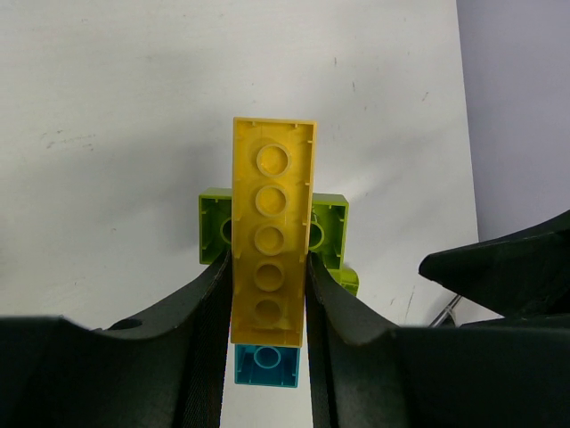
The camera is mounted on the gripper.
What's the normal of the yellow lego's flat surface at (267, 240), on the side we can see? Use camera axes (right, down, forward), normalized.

[0.01, 0.24, -0.97]

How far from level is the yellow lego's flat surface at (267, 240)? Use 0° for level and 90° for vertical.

39 degrees

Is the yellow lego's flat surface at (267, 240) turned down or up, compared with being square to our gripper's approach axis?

up

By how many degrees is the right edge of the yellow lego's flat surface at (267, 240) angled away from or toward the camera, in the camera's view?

2 degrees toward the camera

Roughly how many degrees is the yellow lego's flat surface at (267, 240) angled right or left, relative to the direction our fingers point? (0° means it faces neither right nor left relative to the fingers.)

1 degree right

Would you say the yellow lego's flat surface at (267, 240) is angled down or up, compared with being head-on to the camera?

down

